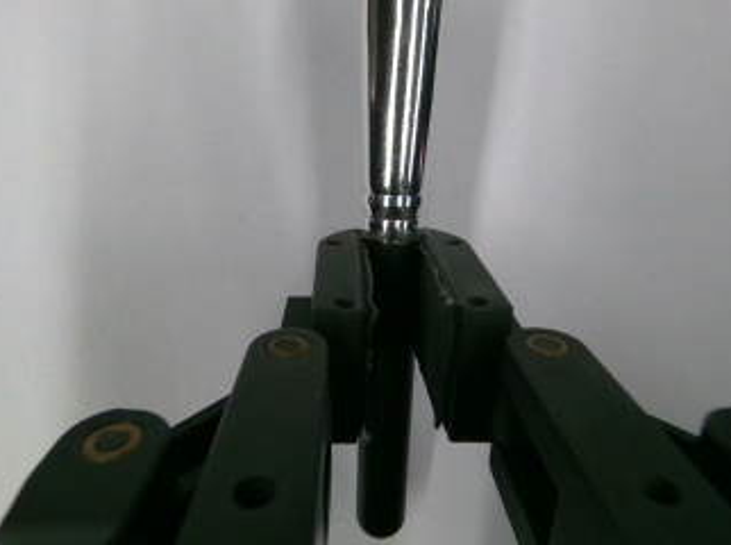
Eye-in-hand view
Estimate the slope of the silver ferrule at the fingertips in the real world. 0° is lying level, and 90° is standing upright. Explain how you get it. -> Ends: upper (405, 0); lower (392, 241)
Axis, lower to upper (right, down, forward): x=0.03, y=-0.90, z=-0.43
Up: x=0.00, y=0.08, z=-1.00
Result: 21°
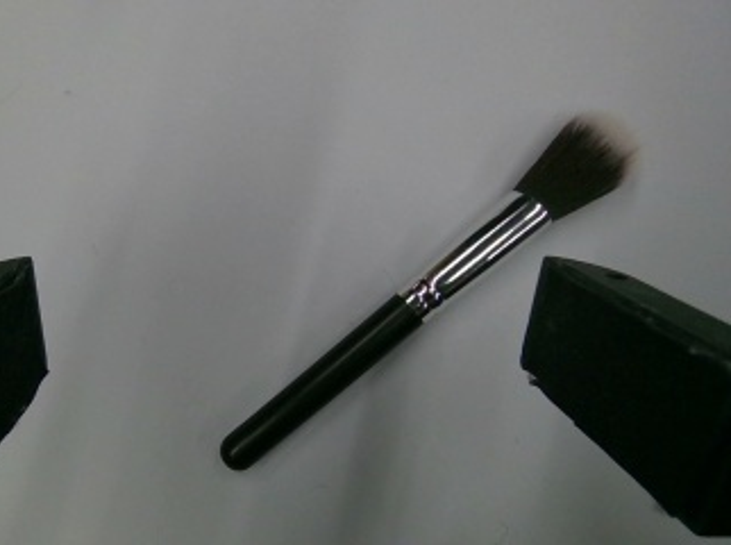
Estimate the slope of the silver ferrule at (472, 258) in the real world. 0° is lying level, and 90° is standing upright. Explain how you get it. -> Ends: right (537, 202); left (412, 309)
Axis, left to right (right, down, forward): x=0.74, y=-0.66, z=0.13
Up: x=0.00, y=-0.15, z=-0.99
Result: 1°
